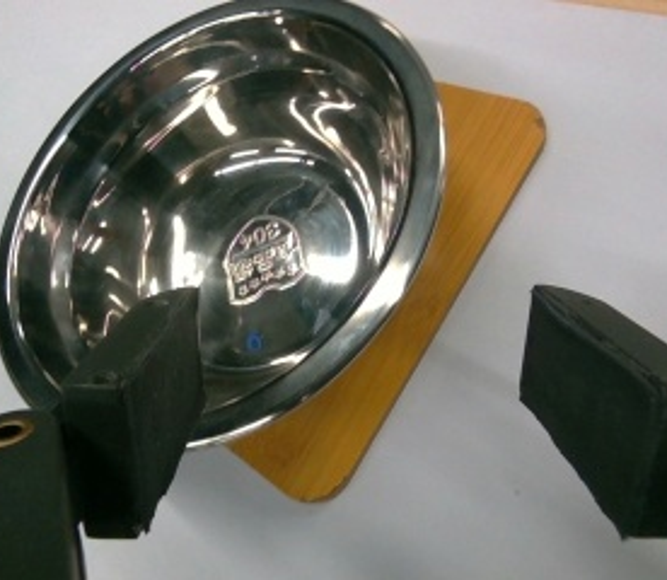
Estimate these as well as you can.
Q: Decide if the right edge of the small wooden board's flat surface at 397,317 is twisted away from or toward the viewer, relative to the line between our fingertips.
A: Toward
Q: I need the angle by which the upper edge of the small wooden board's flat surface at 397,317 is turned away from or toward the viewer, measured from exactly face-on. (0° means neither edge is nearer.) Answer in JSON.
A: {"direction": "away", "degrees": 19}
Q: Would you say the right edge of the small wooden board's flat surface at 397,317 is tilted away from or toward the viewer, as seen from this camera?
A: Toward
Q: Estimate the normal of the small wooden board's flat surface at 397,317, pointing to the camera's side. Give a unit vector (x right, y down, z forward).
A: x=-0.35, y=-0.36, z=-0.86
